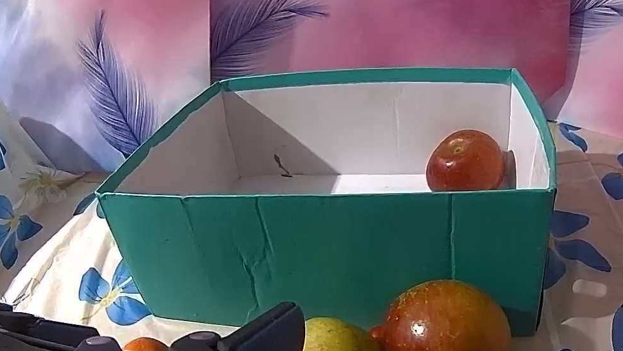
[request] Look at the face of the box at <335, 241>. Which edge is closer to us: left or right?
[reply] the right edge
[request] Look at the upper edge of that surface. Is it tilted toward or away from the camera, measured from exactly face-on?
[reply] toward the camera
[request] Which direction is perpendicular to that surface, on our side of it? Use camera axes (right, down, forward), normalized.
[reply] [-0.25, 0.50, -0.83]
